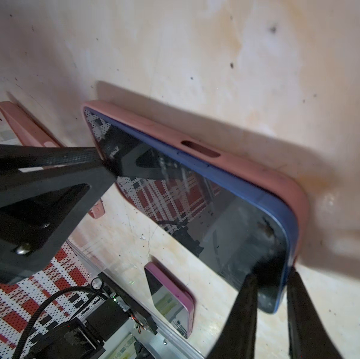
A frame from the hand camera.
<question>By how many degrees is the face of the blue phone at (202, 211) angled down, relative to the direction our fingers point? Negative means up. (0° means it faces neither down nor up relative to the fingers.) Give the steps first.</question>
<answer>Normal (right, down, forward): [-0.77, 0.48, -0.43]
Fingers: [0.36, -0.47, 0.81]
Result: 6</answer>
